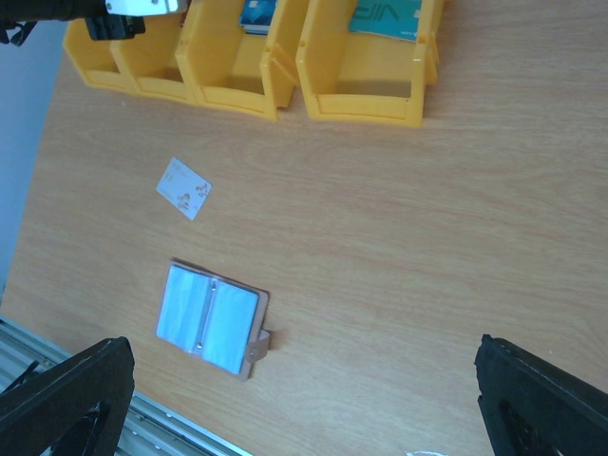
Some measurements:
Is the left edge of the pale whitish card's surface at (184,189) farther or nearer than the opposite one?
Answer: farther
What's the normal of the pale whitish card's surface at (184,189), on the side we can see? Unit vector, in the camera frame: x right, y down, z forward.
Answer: x=-0.42, y=-0.11, z=-0.90
